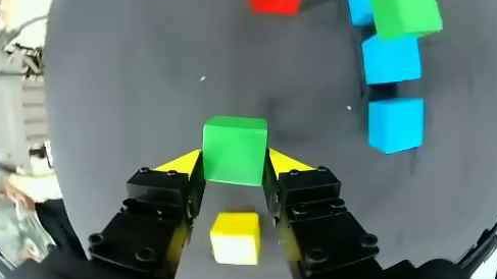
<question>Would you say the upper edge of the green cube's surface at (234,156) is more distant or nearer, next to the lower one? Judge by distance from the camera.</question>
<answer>nearer</answer>
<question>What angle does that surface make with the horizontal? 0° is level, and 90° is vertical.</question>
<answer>4 degrees</answer>
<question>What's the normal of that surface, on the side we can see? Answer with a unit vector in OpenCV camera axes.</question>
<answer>x=-0.05, y=0.24, z=-0.97</answer>
